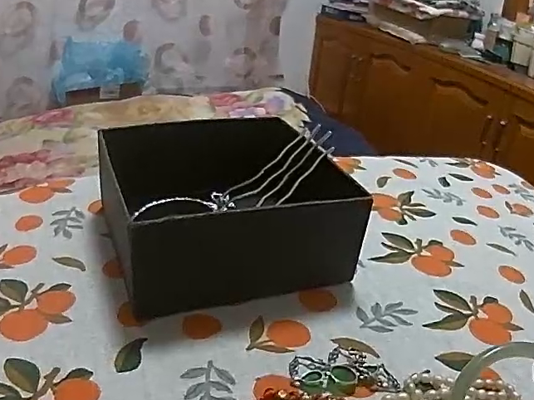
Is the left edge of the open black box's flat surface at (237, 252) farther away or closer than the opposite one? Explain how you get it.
Normal (right, down, forward): x=0.38, y=0.48, z=-0.79
Result: Closer
